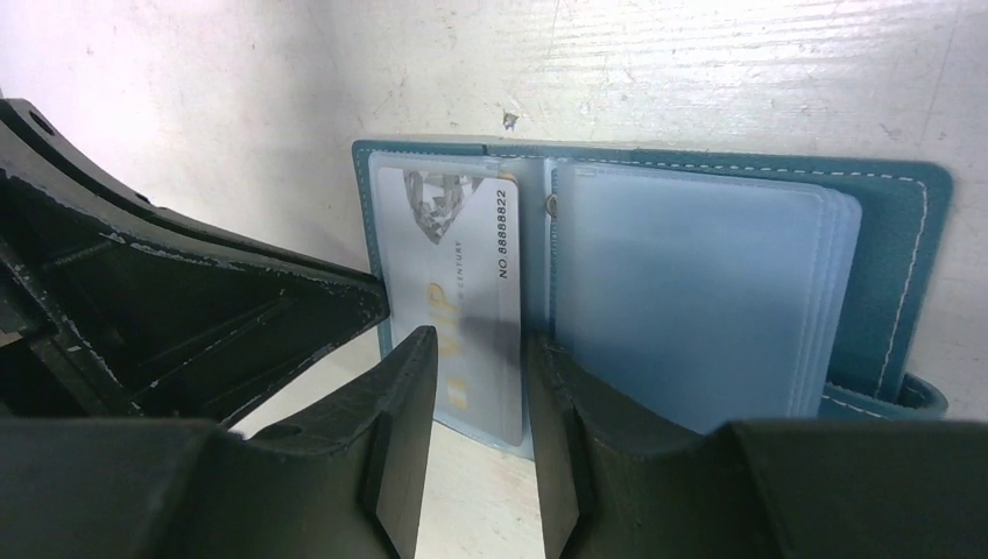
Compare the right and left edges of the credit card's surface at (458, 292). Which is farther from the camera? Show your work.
Normal (right, down, forward): (-0.59, 0.30, -0.75)
Result: Left
